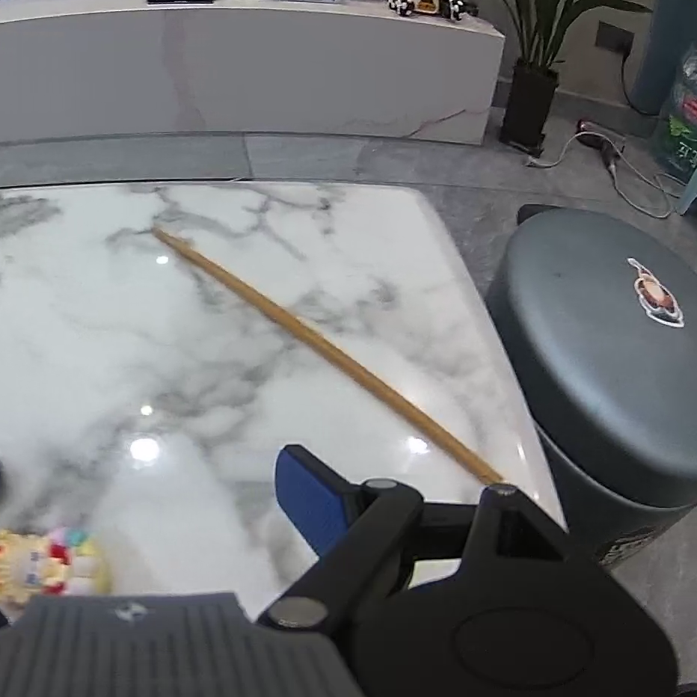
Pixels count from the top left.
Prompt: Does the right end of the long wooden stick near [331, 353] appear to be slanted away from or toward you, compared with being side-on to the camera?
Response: Toward me.

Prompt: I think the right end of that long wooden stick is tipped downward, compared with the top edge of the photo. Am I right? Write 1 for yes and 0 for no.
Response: 1

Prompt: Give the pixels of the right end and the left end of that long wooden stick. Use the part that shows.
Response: [501, 485] and [153, 227]

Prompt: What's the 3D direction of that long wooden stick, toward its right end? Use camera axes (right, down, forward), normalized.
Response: x=0.78, y=0.55, z=-0.28

